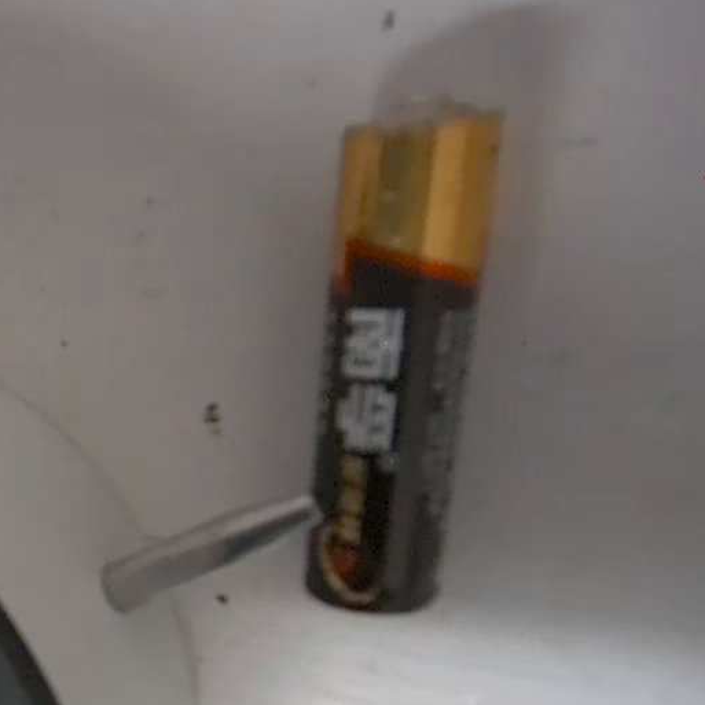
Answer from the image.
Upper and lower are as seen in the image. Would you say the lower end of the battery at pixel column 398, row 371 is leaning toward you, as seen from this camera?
no

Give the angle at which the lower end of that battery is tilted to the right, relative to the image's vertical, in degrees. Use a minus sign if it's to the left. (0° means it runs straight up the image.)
-7

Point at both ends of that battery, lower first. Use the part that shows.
column 369, row 611 and column 431, row 104

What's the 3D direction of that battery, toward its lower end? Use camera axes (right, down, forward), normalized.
[-0.05, 0.99, 0.13]

